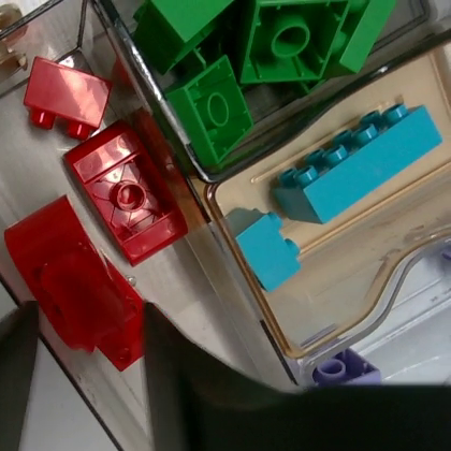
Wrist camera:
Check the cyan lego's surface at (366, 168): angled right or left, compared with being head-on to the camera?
Right.
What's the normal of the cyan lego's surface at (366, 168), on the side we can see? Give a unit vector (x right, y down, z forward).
[0.33, 0.10, -0.94]
